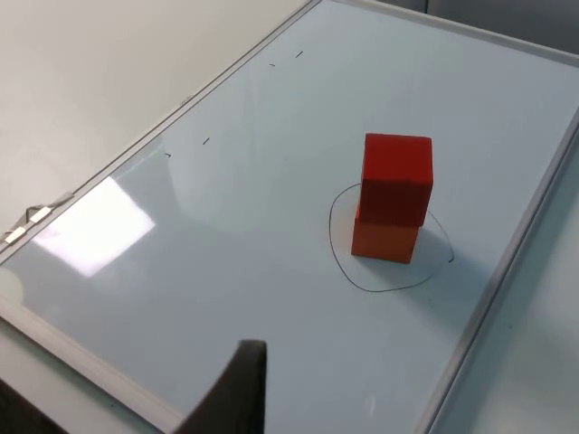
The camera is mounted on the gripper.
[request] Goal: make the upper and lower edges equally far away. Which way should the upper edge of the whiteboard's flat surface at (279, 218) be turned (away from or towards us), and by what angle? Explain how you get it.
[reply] Normal (right, down, forward): (-0.05, -0.67, -0.74)
Result: Turn it towards us by 42 deg.
